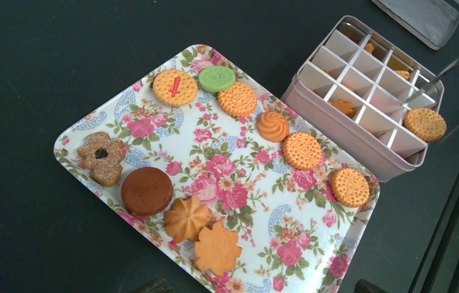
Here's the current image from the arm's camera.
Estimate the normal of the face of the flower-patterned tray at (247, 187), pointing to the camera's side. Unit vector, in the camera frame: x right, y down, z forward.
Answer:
x=0.19, y=-0.42, z=-0.89
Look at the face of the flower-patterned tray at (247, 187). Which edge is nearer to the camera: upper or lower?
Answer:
the lower edge
